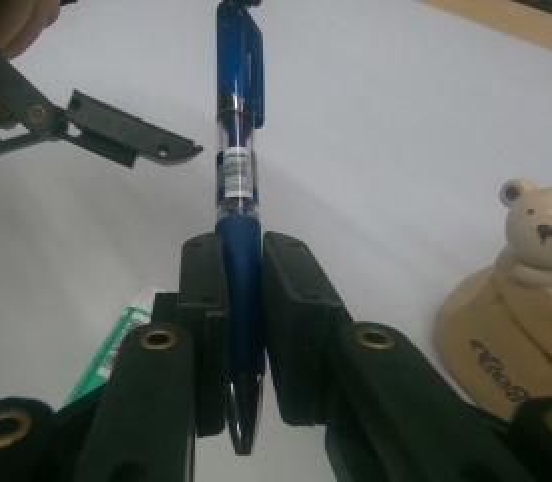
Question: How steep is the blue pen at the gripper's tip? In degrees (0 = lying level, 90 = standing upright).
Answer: 16 deg

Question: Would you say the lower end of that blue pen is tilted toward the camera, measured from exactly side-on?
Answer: yes

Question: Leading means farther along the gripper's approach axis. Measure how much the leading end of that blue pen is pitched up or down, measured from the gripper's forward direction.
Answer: up by 52 deg

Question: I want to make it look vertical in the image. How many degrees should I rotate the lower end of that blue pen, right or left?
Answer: turn it left by 1 deg

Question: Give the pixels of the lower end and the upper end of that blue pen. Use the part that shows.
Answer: (246,453) and (235,0)

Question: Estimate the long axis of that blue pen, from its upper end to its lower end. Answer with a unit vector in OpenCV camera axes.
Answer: [0.05, 0.93, -0.36]

